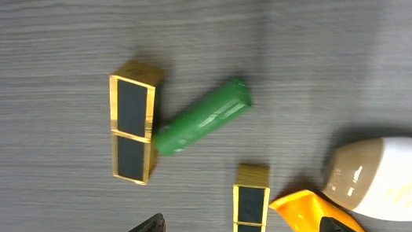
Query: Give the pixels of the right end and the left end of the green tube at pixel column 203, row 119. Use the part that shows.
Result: column 248, row 88 and column 157, row 150
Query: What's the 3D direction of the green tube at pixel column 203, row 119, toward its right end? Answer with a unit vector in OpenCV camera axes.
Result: (0.75, -0.52, -0.41)
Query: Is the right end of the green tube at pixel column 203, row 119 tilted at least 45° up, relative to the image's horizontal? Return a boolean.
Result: false
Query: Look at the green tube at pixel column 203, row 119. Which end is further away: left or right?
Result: left
